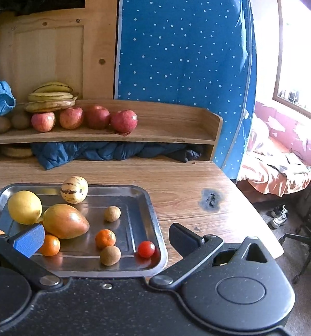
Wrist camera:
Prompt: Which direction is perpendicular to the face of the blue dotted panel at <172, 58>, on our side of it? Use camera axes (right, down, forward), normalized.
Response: [0.23, 0.61, -0.76]

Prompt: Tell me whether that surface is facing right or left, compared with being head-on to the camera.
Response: right

